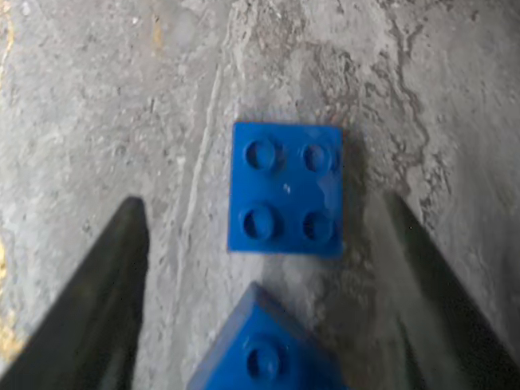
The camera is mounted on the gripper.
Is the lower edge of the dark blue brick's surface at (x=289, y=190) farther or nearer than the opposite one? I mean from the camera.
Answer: Farther
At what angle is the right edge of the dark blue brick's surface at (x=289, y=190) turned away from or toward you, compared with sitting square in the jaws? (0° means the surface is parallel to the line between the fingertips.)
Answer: Away from me by 6°
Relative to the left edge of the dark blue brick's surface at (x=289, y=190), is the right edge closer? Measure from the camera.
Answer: No
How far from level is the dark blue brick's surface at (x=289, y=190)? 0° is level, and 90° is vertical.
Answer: 3°
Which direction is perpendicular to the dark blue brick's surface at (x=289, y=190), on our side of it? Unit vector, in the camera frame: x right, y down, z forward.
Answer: (0.10, 0.18, -0.98)
